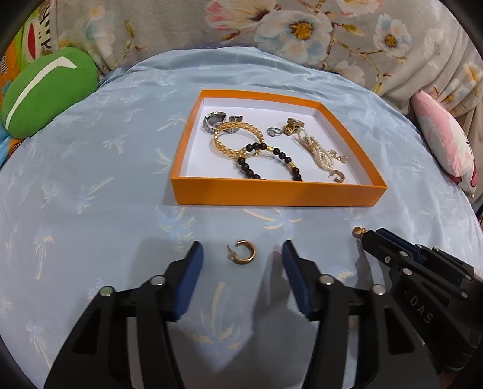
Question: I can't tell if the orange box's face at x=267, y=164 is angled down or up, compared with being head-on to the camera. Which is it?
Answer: Up

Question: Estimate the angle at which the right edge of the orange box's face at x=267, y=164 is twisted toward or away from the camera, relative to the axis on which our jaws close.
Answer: Away from the camera by 5 degrees

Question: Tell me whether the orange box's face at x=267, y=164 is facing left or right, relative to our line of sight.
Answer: Right

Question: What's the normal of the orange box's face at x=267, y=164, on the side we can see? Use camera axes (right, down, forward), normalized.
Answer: (0.10, -0.63, -0.77)

